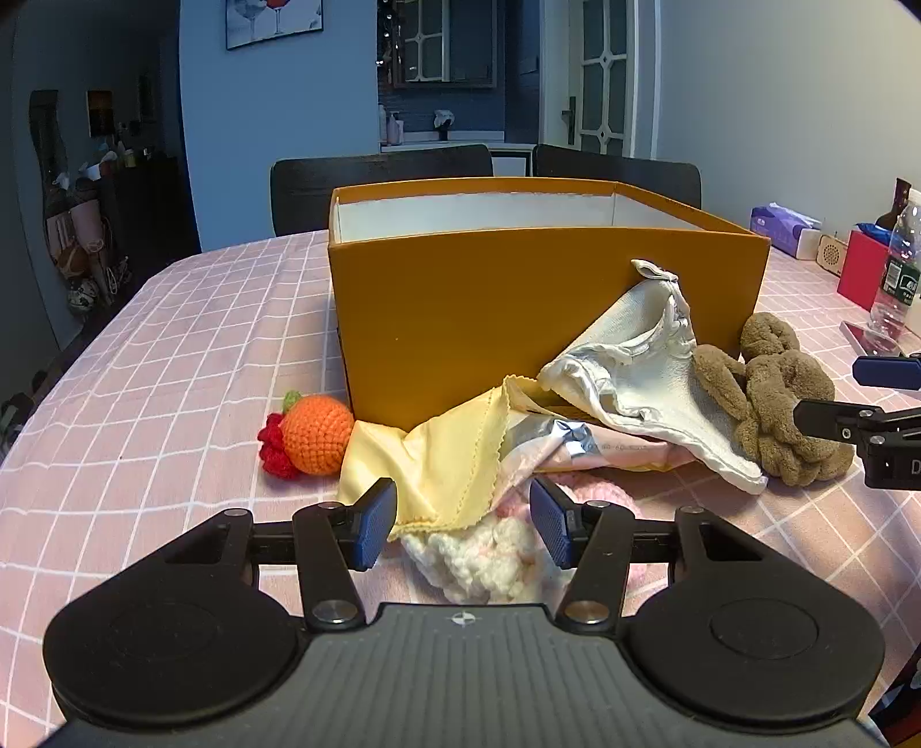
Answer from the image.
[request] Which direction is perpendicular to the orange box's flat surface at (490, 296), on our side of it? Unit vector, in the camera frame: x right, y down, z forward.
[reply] x=0.24, y=0.52, z=-0.82
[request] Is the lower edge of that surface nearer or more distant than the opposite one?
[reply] More distant
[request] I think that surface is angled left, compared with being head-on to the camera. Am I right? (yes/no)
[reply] No
